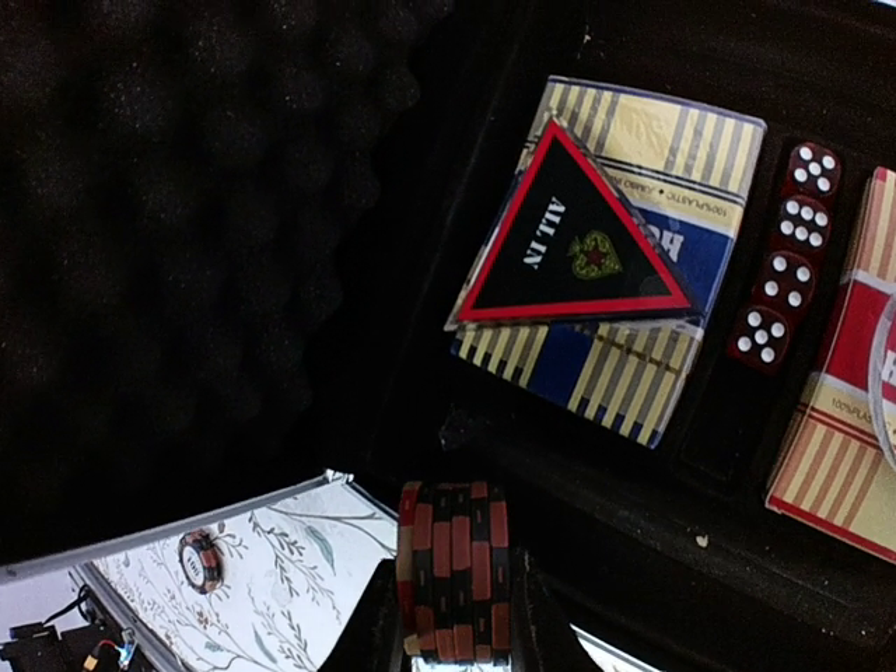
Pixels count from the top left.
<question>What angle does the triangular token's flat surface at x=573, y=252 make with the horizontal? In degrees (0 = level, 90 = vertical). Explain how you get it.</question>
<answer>Normal (right, down, forward): (-0.52, -0.08, -0.85)
Up: (-0.53, -0.05, -0.84)
Result: 2°</answer>
